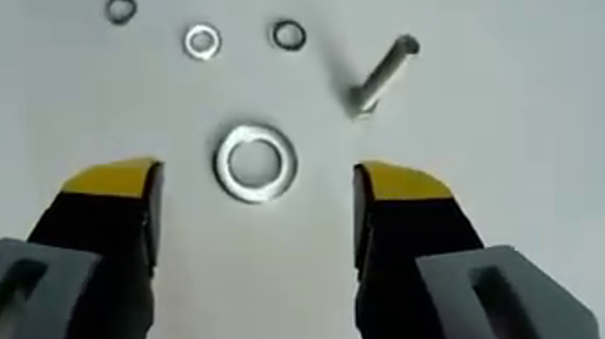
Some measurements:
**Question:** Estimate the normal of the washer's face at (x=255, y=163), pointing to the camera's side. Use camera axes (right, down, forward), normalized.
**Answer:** (0.19, -0.16, -0.97)

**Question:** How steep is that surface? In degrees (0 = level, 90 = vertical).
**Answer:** 1°

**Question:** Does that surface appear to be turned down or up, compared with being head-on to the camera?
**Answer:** up

